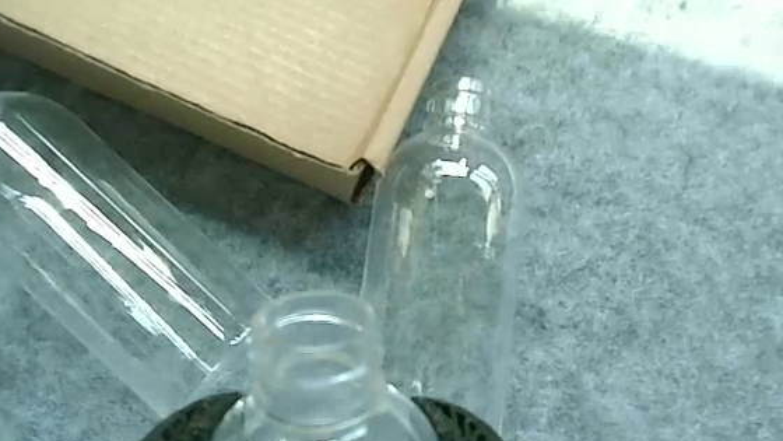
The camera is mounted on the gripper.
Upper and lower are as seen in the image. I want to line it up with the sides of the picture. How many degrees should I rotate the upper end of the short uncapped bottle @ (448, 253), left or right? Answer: turn it left by 1 deg
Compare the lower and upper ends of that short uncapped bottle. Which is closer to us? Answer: the lower end
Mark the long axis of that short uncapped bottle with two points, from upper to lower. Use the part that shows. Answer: (452, 76) and (445, 423)
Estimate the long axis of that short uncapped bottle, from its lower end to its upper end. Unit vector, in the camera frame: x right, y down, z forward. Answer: [0.03, -0.98, 0.21]
